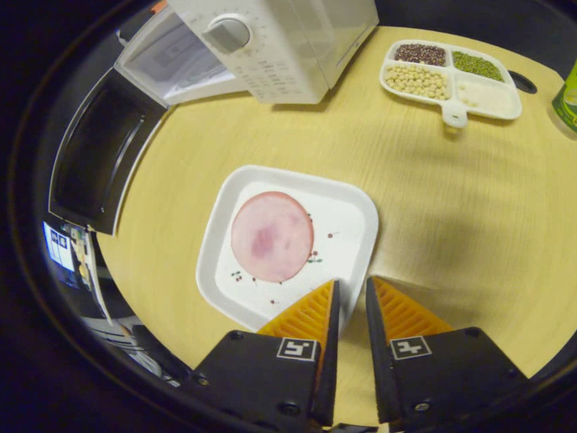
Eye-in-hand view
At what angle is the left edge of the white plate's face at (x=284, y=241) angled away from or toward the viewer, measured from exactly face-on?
27° away from the viewer
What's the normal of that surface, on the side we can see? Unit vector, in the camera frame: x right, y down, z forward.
[-0.44, -0.19, -0.88]
